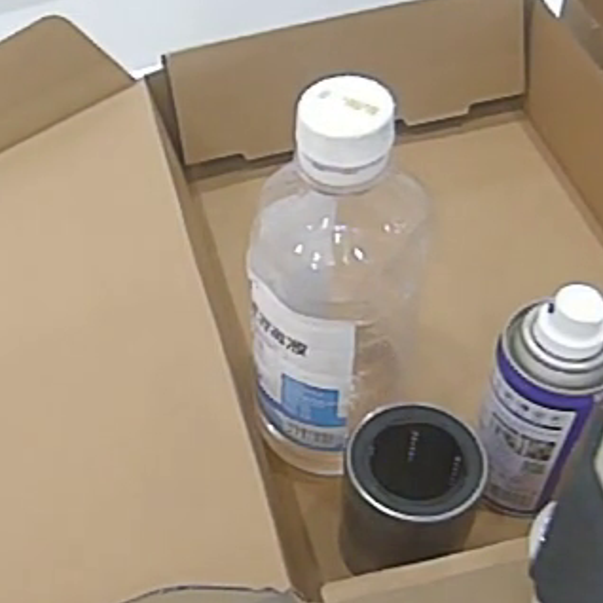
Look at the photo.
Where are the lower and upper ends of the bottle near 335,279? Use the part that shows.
312,473 and 359,76
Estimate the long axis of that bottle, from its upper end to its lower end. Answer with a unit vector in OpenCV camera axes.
[-0.06, 0.76, 0.64]
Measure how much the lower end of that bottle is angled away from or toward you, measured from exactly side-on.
41 degrees away
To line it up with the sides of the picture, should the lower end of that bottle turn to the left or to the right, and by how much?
Turn it 7 degrees right
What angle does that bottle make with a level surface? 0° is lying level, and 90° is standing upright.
79 degrees
